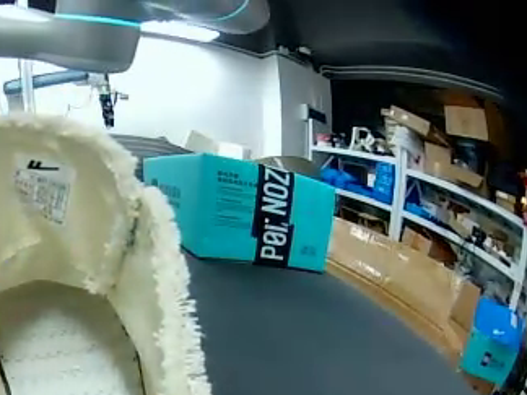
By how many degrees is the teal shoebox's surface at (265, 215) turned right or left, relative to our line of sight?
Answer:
31° right.
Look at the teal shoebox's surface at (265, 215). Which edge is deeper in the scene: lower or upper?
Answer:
Lower.
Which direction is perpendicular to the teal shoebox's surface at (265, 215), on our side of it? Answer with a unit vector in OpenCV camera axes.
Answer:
(0.51, 0.11, -0.85)
